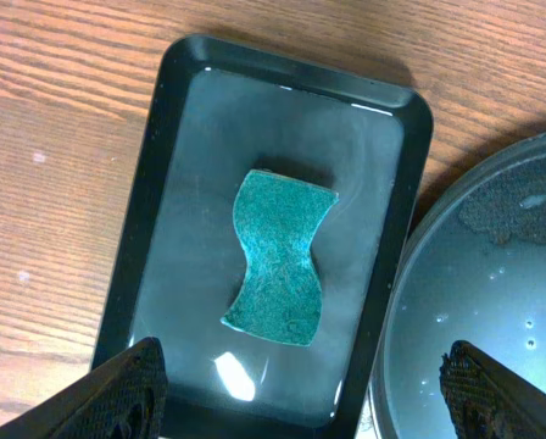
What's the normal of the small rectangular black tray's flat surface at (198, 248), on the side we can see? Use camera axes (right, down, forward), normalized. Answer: (-0.04, 0.03, -1.00)
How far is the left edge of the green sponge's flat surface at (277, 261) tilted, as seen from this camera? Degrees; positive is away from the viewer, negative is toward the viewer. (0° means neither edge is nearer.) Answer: 2
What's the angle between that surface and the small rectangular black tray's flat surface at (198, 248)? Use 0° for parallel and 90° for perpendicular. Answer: 2 degrees
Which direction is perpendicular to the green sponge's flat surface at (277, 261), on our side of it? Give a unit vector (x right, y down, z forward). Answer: (-0.05, 0.00, -1.00)
